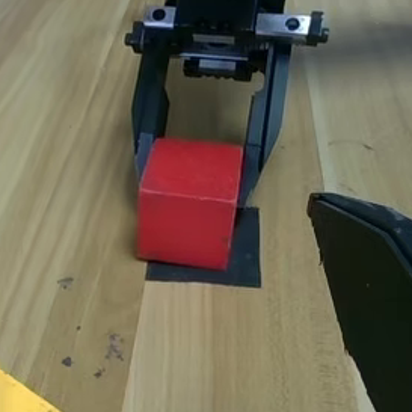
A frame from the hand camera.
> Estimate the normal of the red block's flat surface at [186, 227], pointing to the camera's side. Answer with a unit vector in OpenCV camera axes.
(-0.14, 0.60, -0.79)
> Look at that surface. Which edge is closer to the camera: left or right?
The right edge.
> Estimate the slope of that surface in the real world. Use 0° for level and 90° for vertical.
88 degrees.
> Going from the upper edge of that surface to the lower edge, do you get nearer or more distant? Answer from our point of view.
More distant.
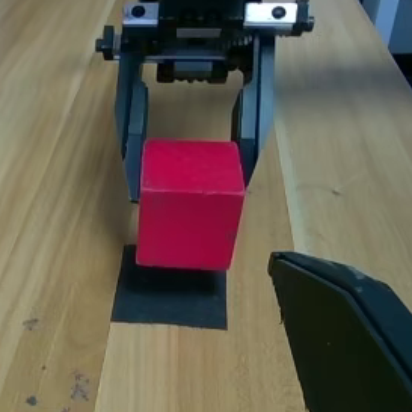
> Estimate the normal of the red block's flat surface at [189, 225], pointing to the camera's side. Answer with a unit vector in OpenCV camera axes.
(0.04, 0.49, -0.87)
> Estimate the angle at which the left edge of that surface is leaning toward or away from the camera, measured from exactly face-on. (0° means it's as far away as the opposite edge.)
1 degree toward the camera.
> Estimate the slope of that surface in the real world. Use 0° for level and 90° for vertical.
85 degrees.
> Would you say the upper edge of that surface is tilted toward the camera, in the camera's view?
Yes.
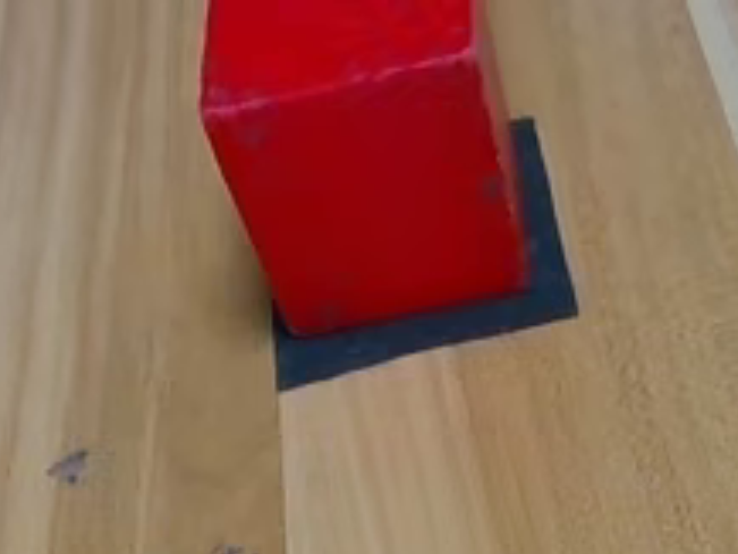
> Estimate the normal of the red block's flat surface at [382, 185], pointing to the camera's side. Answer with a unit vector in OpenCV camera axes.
(-0.01, 0.61, -0.79)
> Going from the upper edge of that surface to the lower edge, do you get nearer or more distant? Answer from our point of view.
More distant.
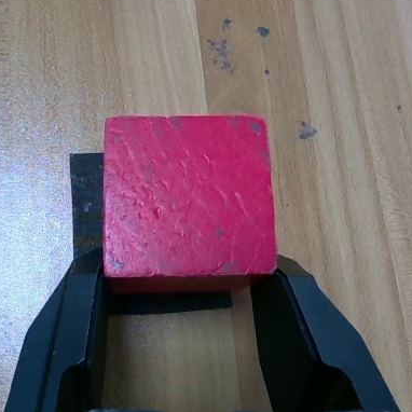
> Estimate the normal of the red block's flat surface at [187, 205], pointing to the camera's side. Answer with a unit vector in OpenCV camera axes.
(0.15, -0.30, -0.94)
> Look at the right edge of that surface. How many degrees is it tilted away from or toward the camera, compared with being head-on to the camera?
7 degrees away from the camera.
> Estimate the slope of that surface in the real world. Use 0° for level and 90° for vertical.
4 degrees.
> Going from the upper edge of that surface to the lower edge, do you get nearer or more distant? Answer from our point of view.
Nearer.
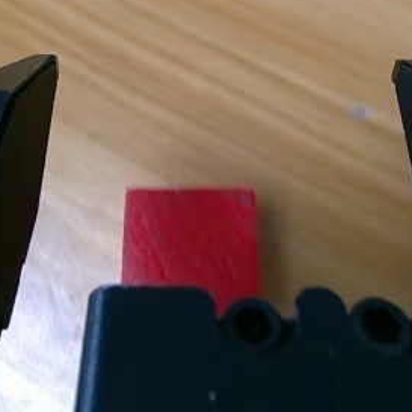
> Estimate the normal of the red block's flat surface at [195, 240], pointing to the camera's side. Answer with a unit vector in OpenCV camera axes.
(-0.04, -0.20, -0.98)
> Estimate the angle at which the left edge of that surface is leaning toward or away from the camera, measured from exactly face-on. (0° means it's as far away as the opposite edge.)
3 degrees away from the camera.
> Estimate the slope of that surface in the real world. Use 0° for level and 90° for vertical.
2 degrees.
